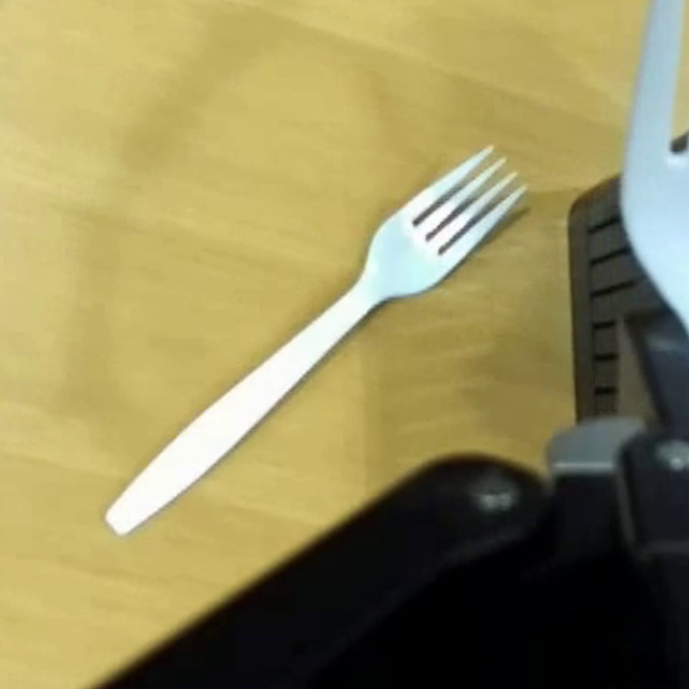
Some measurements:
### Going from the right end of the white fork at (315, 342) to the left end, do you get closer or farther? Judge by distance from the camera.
Closer

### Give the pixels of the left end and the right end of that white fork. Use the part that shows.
(110, 527) and (509, 167)

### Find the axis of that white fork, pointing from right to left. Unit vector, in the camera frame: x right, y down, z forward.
(-0.73, 0.66, -0.18)

